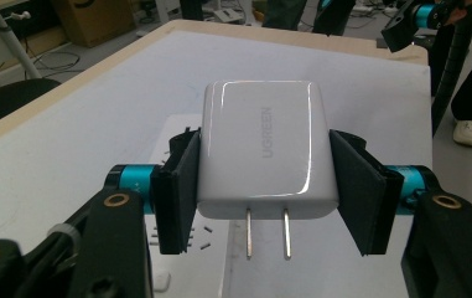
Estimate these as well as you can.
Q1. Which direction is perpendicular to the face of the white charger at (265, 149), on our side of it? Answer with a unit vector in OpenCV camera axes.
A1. x=-0.02, y=-0.47, z=-0.88

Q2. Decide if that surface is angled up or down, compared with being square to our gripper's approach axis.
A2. up

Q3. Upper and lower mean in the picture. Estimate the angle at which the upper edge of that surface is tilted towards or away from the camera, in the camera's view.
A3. away from the camera by 28°

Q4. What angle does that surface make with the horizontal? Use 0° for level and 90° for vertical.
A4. 19°

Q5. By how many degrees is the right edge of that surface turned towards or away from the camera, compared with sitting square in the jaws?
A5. 0°

